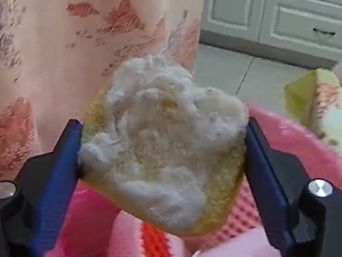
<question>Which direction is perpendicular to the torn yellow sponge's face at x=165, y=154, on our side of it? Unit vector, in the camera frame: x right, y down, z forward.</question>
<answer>(0.02, -0.20, -0.98)</answer>
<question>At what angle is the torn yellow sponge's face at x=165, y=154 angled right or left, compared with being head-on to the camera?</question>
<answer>0 degrees</answer>
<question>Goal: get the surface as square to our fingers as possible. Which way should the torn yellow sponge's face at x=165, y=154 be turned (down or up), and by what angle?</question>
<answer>turn it 41 degrees down</answer>
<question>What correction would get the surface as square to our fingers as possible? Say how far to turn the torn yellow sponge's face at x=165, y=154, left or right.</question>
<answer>turn it 1 degree right</answer>
